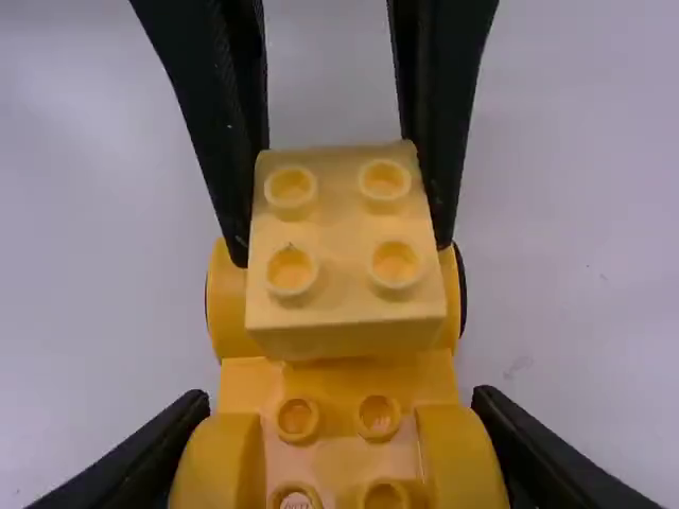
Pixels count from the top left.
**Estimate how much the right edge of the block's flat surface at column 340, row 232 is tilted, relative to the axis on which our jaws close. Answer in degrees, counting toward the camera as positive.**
1

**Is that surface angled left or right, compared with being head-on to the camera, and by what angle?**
Left by 2°.

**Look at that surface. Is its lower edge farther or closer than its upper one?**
Closer.

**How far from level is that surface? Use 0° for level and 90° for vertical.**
6°.

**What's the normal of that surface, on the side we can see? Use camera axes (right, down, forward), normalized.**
(-0.04, -0.47, -0.88)

